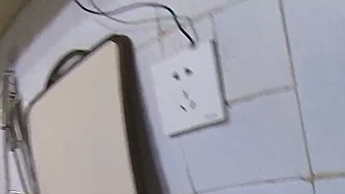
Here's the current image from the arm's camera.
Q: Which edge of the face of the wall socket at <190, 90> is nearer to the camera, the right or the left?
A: The right edge.
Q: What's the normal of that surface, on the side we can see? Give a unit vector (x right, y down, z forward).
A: x=-0.65, y=0.08, z=-0.76
